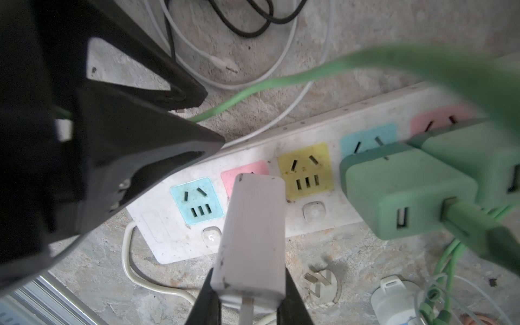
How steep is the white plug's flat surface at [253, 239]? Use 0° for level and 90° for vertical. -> 64°
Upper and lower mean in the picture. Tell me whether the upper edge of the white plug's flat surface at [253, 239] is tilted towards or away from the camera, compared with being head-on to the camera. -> away
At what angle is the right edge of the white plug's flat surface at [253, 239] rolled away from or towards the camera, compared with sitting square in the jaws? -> away by 2°
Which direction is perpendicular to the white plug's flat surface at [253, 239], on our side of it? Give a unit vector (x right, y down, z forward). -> (0.08, -0.71, -0.70)
